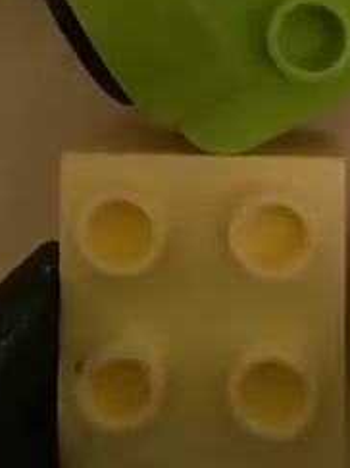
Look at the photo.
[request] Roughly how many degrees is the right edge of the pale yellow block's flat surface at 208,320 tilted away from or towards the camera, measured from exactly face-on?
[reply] 2 degrees towards the camera
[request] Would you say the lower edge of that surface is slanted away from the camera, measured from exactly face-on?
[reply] yes
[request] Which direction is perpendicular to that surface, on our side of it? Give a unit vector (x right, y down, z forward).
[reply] x=-0.07, y=0.18, z=-0.98
